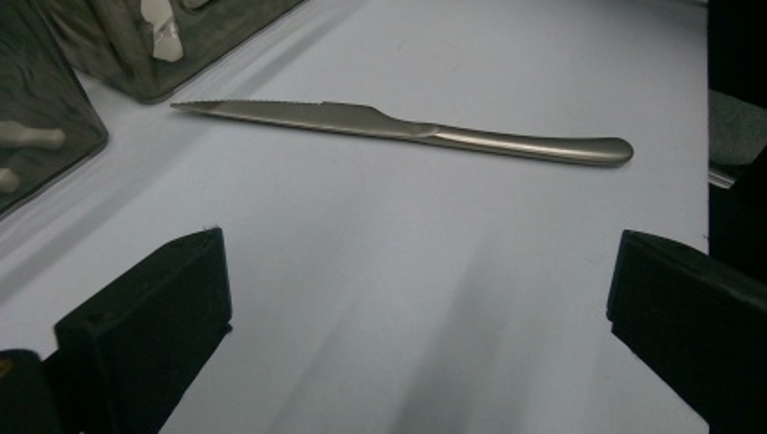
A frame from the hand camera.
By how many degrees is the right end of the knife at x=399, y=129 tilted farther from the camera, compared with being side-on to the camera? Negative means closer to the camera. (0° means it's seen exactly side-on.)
5
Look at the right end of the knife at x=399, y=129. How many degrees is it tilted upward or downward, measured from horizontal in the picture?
8° downward.
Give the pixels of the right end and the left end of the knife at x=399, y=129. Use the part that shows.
x=630, y=160 and x=172, y=99
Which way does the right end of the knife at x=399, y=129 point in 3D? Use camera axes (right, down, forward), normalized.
x=0.99, y=0.12, z=0.05
